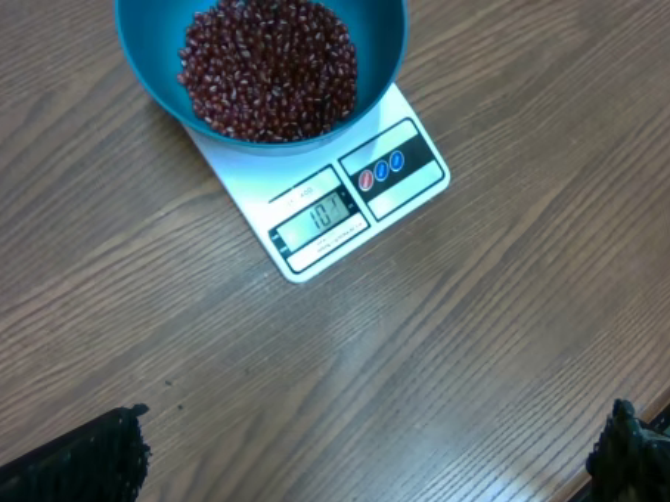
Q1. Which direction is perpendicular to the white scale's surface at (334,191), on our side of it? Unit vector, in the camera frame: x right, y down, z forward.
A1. [0.13, -0.06, -0.99]

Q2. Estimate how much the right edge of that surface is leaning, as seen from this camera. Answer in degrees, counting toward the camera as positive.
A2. -7

